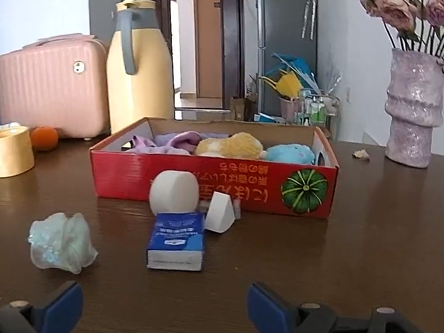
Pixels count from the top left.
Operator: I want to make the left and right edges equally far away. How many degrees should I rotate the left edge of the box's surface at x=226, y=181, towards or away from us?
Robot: turn it 8° towards us
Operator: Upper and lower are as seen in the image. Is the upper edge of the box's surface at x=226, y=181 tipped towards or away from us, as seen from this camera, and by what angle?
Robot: 24° towards
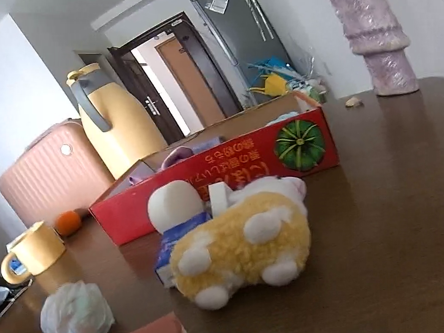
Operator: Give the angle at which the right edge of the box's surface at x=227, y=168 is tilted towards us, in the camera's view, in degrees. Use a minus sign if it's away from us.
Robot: 4
